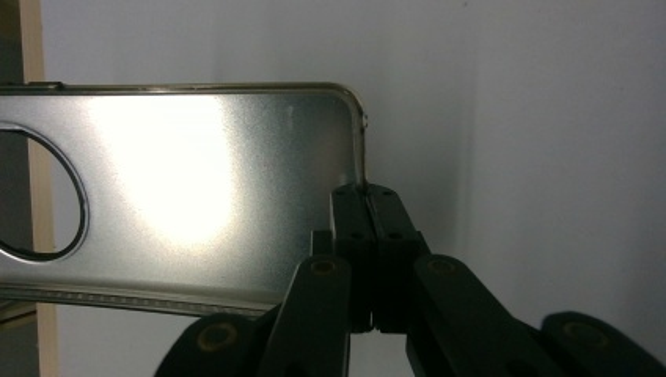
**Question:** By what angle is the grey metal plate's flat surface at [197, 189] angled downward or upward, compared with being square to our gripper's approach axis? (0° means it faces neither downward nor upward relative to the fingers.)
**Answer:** 7° up

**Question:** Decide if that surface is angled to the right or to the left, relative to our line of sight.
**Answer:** Left

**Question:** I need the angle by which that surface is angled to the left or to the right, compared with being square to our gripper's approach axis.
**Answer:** 10° left

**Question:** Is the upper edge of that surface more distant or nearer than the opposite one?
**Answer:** Nearer

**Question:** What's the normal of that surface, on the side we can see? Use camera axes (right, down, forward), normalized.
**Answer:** x=-0.17, y=0.18, z=-0.97

